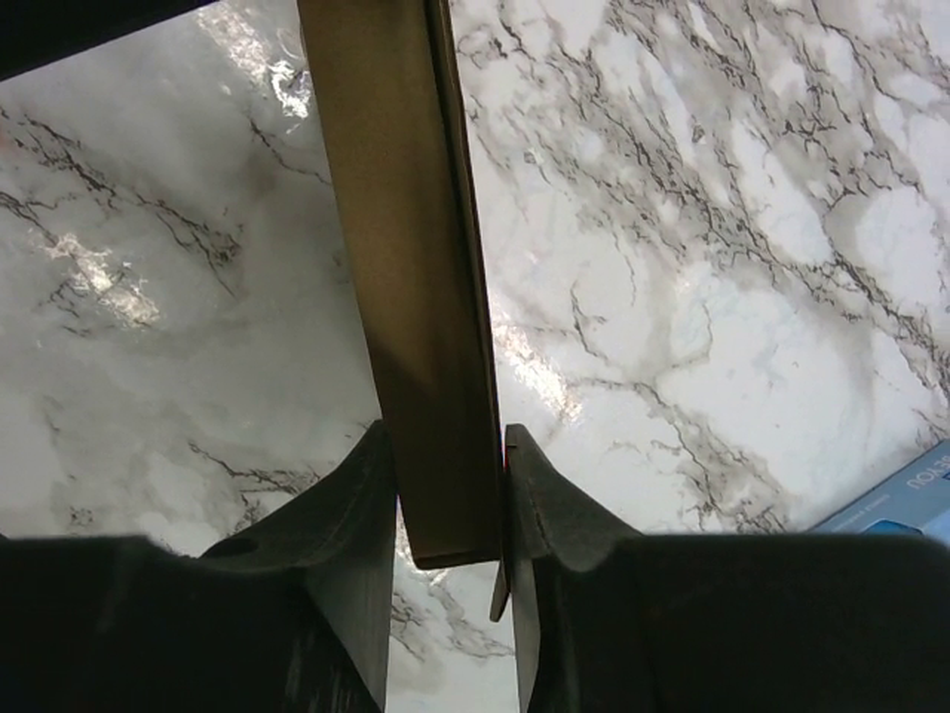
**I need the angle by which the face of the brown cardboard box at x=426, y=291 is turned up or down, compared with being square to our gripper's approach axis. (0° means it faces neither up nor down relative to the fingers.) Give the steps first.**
Normal (right, down, forward): (0.05, 0.31, -0.95)
Fingers: (0.00, -0.76, 0.65)
Result: 31 deg up.

